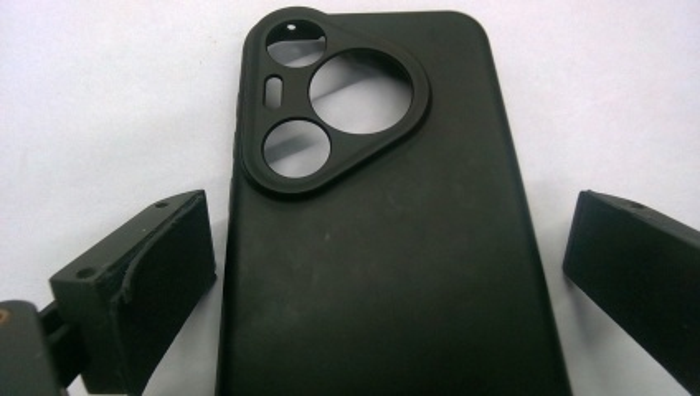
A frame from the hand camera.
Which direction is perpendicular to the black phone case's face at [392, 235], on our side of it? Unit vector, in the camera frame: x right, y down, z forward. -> x=0.01, y=-0.35, z=-0.94
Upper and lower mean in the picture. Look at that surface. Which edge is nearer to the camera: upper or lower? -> lower
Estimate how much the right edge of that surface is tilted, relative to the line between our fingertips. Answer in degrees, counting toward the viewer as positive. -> -1
